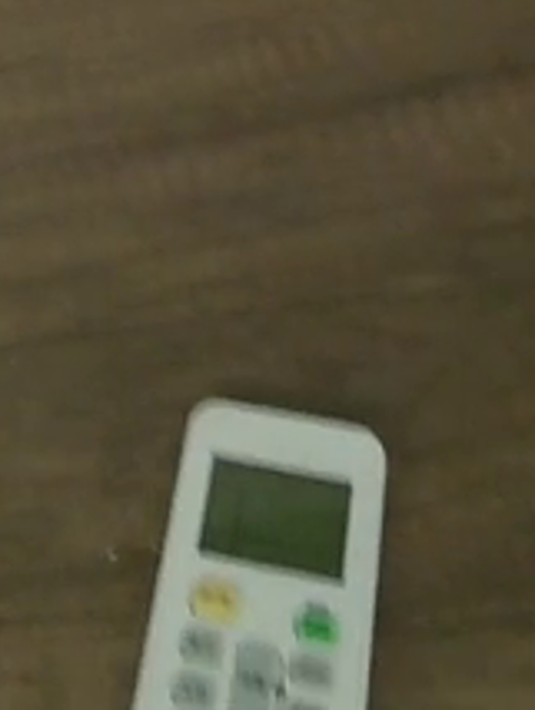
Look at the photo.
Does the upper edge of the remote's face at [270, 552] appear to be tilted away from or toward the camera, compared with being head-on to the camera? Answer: Away.
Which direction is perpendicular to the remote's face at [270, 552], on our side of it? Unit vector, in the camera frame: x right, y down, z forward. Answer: (0.04, -0.54, -0.84)
